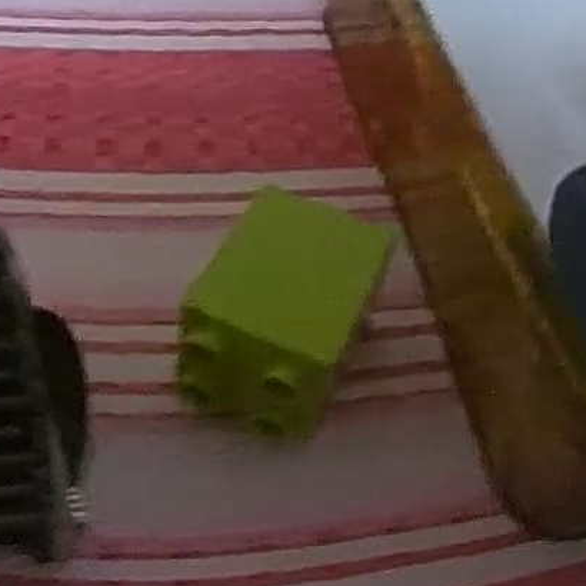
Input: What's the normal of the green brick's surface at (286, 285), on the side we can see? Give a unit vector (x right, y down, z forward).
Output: x=0.13, y=-0.60, z=-0.79
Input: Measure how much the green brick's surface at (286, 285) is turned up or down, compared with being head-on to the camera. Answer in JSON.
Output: {"direction": "up", "degrees": 38}
